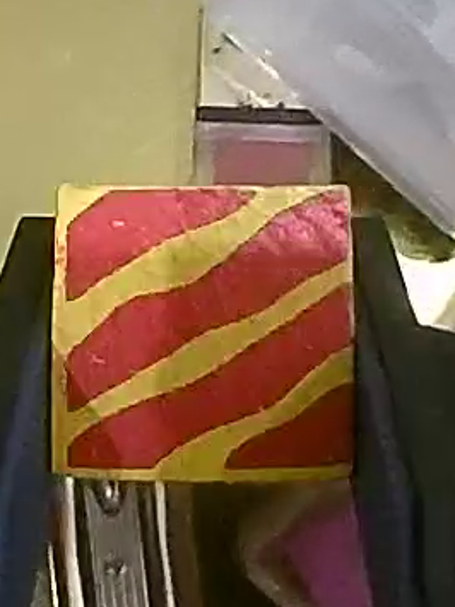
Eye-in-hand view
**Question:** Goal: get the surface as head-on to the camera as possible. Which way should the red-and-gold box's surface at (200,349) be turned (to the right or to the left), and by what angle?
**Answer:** Turn it to the right by 1°.

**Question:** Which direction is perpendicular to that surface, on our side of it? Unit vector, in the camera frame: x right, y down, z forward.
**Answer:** [0.00, -0.02, -1.00]

